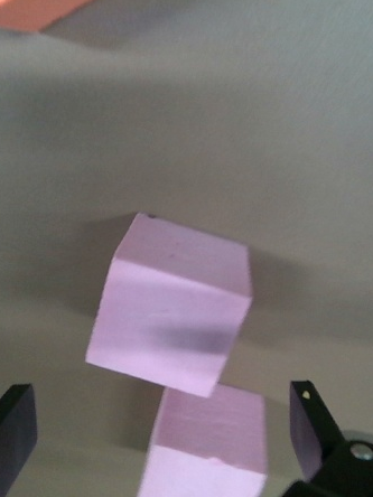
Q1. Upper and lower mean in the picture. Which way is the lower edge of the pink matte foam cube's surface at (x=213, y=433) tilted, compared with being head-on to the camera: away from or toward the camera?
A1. Toward the camera

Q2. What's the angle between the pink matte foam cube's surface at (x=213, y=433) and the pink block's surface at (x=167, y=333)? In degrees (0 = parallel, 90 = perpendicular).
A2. 88 degrees

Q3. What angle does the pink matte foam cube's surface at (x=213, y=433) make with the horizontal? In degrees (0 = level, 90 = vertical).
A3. 89 degrees

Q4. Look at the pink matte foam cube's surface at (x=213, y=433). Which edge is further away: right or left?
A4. The right edge

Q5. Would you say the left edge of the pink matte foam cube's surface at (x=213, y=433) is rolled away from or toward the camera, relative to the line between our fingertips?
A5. Toward the camera

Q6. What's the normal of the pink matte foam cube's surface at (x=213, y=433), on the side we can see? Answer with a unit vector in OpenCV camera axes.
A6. (0.25, -0.87, -0.43)

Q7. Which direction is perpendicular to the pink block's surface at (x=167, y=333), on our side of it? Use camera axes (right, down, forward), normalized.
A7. (-0.11, 0.39, -0.92)

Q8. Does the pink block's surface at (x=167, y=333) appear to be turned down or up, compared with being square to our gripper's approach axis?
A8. Down

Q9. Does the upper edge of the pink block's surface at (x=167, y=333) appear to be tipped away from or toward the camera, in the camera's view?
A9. Toward the camera

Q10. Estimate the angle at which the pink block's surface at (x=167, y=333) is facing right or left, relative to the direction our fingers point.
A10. 6 degrees left

